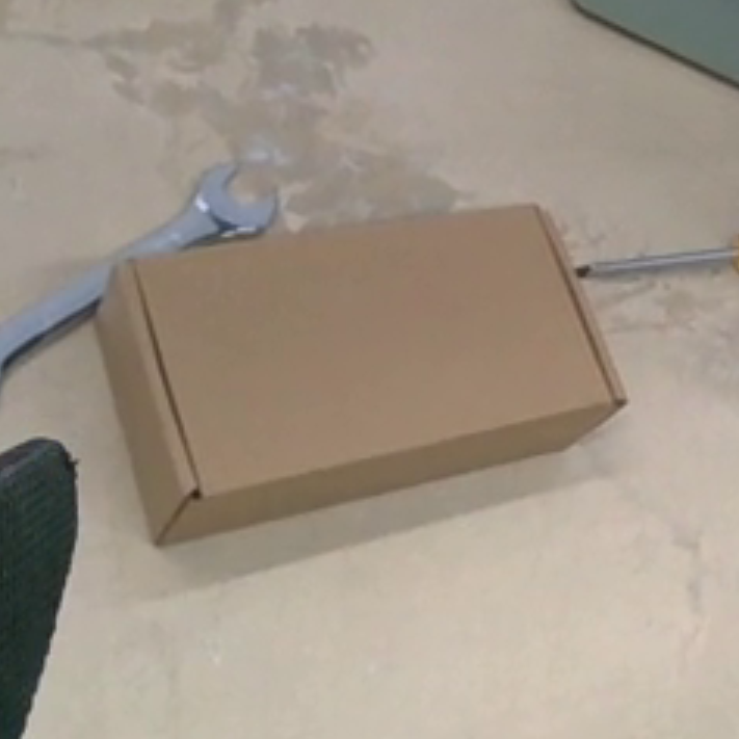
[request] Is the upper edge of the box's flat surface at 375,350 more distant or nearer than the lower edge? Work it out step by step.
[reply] Normal (right, down, forward): (0.33, -0.39, -0.86)
Result: More distant.
